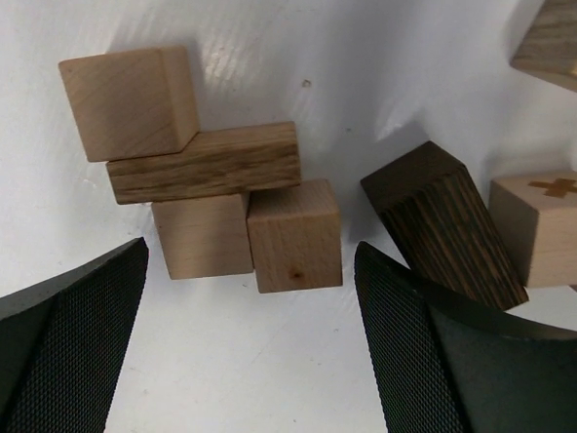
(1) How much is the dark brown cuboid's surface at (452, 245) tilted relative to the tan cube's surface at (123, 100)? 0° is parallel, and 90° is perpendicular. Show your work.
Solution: Normal (right, down, forward): [0.01, 0.44, -0.90]
Other normal: [0.04, 0.45, -0.89]
Result: 2°
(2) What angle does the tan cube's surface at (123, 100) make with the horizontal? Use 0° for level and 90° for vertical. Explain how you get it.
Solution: Normal (right, down, forward): [0.04, 0.45, -0.89]
Up: [0.02, 0.44, -0.90]
Result: 2°
